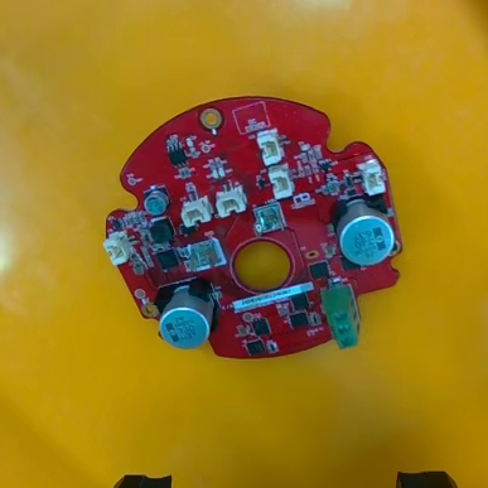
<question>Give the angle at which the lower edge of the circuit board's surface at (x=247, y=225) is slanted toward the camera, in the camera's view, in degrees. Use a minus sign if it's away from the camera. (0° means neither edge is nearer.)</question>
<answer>-20</answer>
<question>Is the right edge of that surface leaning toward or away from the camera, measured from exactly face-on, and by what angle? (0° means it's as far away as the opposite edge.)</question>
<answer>6 degrees toward the camera.</answer>
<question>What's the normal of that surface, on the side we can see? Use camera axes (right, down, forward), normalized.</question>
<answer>[-0.10, 0.38, -0.92]</answer>
